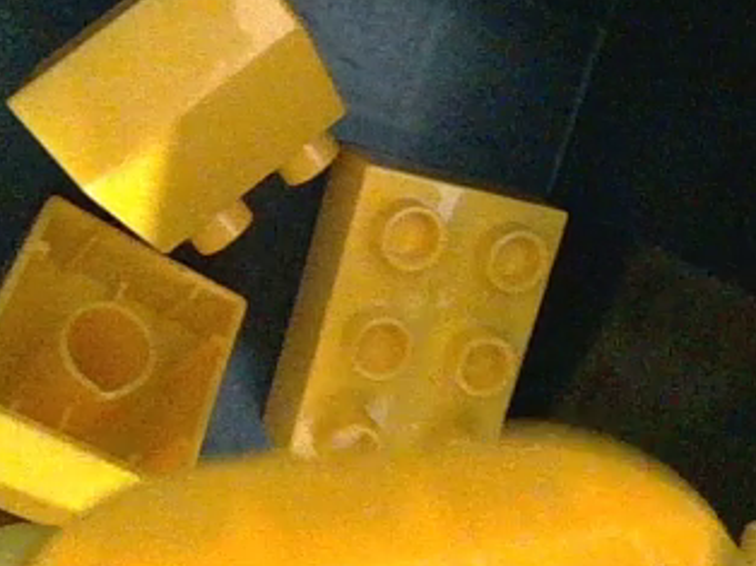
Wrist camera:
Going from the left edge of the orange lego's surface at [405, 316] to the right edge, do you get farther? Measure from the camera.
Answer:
yes
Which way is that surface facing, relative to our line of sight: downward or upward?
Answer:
downward
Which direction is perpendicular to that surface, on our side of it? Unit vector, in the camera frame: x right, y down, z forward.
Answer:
(0.21, 0.28, -0.94)
